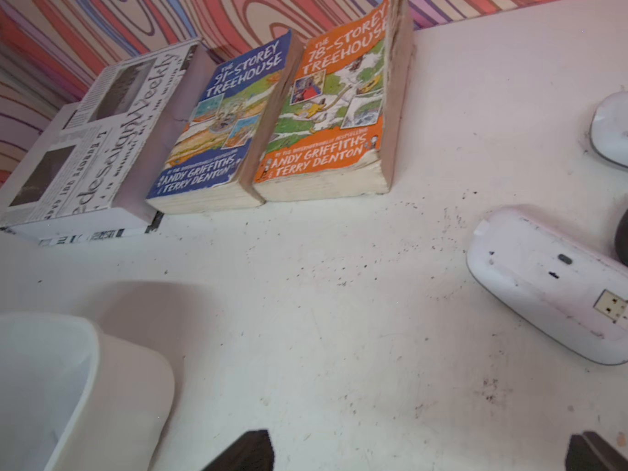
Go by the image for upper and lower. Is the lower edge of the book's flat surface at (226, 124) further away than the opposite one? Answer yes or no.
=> No
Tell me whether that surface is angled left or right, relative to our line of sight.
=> Left
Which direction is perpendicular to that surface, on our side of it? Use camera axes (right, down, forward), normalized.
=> x=-0.60, y=-0.49, z=-0.63
